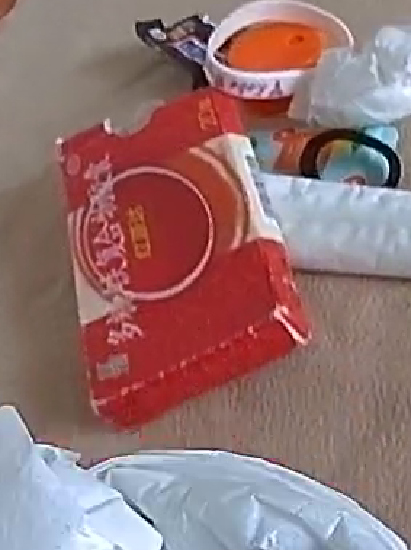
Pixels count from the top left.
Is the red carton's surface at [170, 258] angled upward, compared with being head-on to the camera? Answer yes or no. Yes
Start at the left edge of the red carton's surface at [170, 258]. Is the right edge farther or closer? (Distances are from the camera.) Closer
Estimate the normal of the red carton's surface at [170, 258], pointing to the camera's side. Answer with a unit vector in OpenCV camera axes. x=-0.45, y=-0.53, z=-0.72
